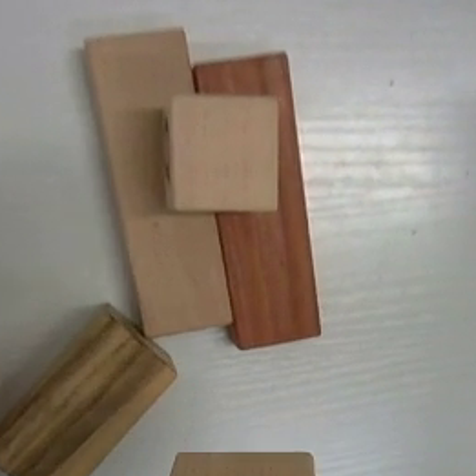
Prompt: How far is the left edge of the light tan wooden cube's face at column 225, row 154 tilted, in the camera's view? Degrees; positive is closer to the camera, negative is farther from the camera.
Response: 9

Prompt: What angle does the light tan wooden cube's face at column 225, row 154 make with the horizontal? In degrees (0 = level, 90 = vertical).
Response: 1 deg.

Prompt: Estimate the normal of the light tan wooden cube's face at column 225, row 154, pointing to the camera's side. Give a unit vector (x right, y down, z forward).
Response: x=0.17, y=0.04, z=-0.99

